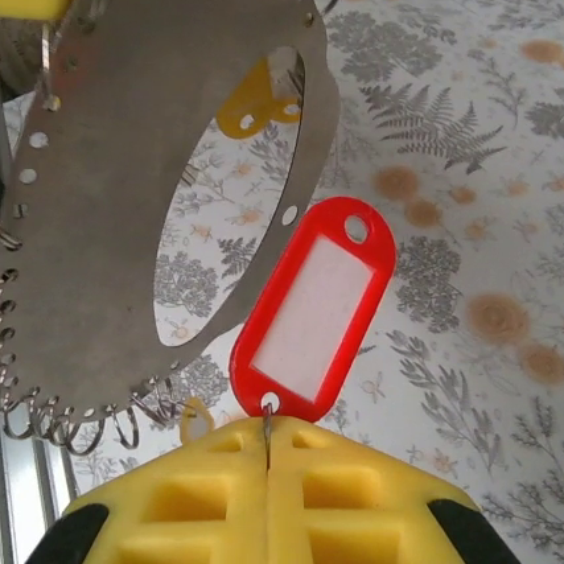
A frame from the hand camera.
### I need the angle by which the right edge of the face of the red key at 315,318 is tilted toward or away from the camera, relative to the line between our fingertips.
away from the camera by 12°

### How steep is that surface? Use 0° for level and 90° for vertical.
33°

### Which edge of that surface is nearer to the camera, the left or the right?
the left edge

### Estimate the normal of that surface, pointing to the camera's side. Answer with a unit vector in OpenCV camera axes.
(0.25, -0.12, -0.96)

